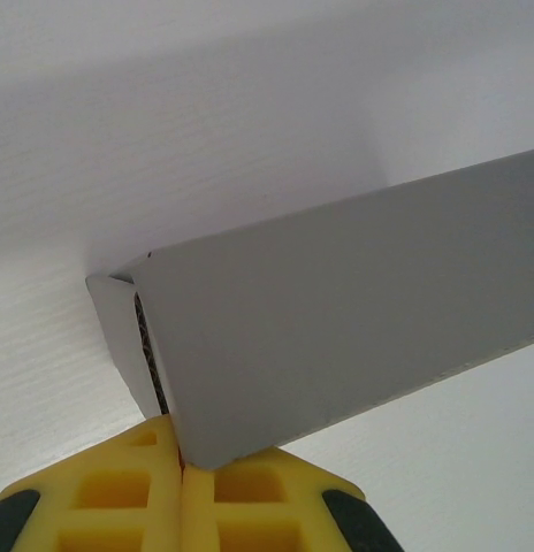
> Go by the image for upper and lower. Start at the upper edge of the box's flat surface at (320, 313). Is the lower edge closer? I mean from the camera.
Yes.
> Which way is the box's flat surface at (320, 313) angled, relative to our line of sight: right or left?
Right.
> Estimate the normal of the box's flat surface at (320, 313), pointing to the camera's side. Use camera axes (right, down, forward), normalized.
(0.35, -0.40, -0.85)
